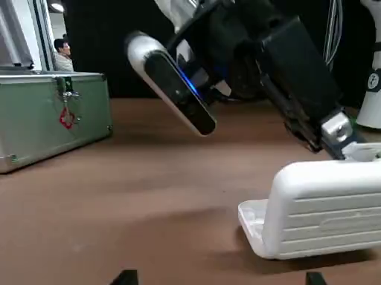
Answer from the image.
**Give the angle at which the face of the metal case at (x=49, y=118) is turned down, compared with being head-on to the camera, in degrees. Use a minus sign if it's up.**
4

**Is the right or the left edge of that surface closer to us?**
the left edge

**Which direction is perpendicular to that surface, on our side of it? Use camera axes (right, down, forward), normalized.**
[0.94, 0.10, -0.32]

